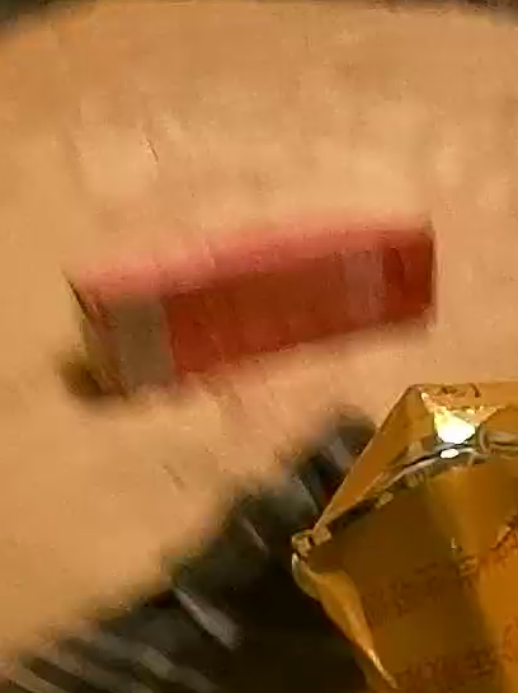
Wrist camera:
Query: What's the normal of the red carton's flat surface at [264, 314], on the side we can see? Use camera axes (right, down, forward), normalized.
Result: x=0.39, y=0.24, z=-0.89
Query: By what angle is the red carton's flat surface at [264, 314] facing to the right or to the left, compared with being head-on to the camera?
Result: right by 24°
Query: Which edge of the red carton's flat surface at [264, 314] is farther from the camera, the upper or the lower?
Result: lower
